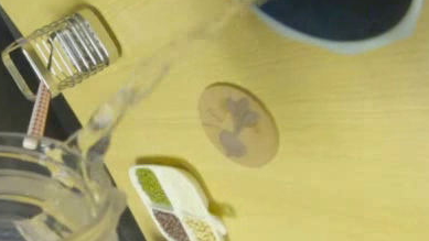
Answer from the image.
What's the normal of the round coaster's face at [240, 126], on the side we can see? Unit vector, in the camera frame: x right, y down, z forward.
x=-0.65, y=0.47, z=-0.60
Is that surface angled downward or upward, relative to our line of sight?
Downward.
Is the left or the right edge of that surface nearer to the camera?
The right edge.
